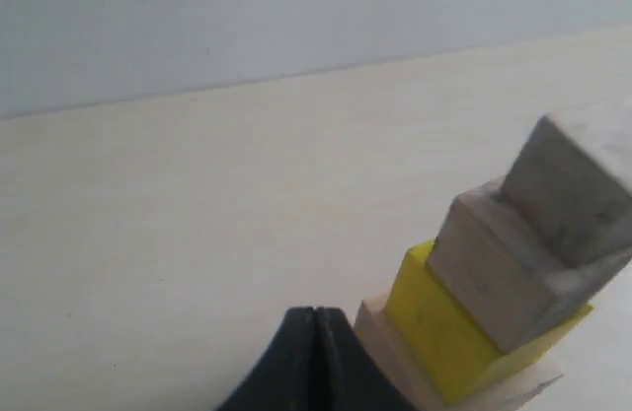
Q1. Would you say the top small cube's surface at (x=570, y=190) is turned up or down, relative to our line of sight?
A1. down

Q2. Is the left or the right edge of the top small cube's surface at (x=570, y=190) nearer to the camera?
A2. right

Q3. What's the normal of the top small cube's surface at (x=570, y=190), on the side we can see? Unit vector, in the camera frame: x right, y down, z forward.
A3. (-0.90, 0.22, -0.39)

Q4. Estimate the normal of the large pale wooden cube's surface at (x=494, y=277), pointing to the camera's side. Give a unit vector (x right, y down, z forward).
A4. (-0.86, 0.33, -0.40)

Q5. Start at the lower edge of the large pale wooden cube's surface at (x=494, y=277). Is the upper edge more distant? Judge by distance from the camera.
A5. no

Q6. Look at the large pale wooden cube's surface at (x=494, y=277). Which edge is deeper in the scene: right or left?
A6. left

